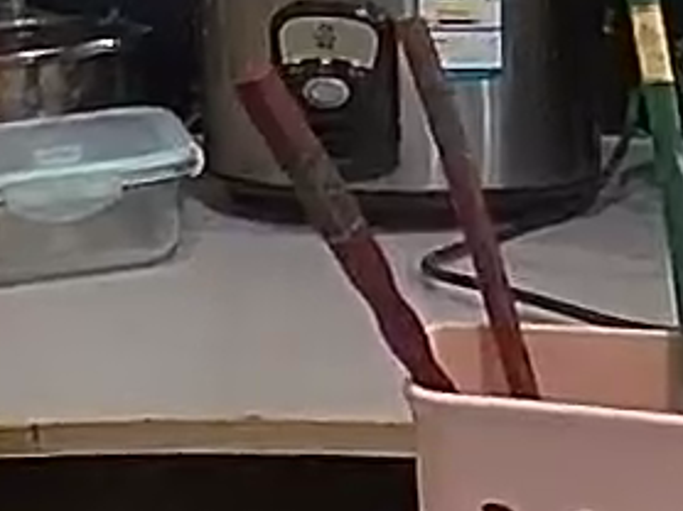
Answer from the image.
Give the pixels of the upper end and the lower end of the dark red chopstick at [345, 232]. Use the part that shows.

[249, 70] and [437, 397]

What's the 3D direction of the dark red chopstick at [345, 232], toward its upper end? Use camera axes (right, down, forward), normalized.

[-0.43, -0.79, -0.43]

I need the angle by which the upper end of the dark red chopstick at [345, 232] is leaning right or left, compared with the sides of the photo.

Left by 30 deg.

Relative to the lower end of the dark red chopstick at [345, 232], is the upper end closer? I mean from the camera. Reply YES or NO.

YES

